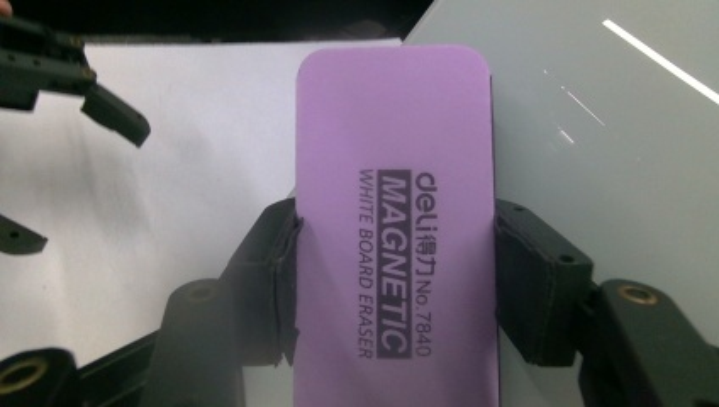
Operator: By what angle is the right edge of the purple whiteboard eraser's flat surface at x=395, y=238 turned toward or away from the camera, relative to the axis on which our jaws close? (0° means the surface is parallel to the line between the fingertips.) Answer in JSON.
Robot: {"direction": "toward", "degrees": 5}
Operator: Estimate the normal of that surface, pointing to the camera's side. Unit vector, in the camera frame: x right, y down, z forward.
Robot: [-0.08, -0.07, -0.99]
